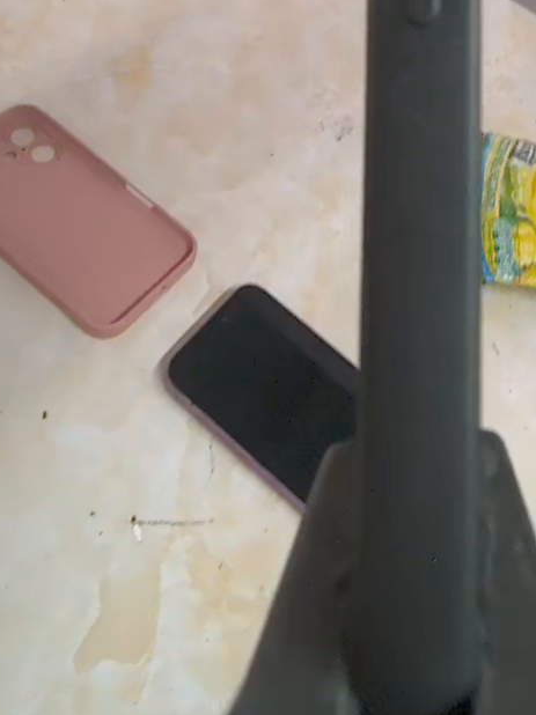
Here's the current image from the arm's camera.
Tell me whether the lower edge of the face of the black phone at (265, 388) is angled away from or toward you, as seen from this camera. Toward.
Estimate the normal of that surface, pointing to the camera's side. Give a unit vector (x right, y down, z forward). x=0.16, y=-0.47, z=-0.87
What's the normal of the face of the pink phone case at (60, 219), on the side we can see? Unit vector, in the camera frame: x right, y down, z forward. x=0.16, y=-0.49, z=-0.86
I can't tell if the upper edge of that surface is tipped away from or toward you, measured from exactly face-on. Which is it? Away.
